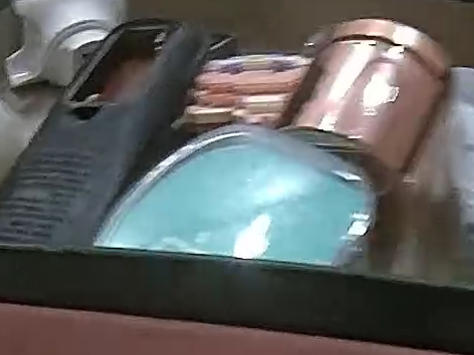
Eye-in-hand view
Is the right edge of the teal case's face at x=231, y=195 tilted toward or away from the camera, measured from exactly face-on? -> Toward.
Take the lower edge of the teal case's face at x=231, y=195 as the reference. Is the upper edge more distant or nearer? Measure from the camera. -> More distant.
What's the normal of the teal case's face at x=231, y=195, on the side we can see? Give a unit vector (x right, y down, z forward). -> [-0.15, -0.74, -0.65]
